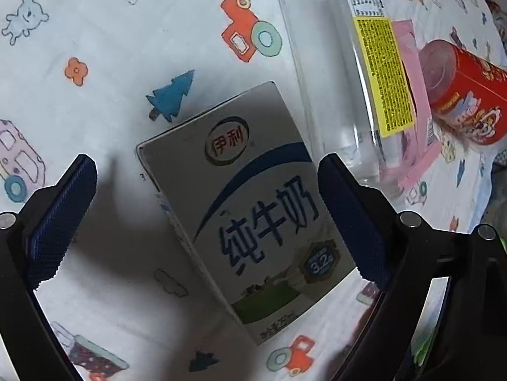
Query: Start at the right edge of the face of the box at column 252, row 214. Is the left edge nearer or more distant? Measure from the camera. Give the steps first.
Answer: Normal (right, down, forward): x=0.44, y=0.08, z=-0.89
Result: nearer
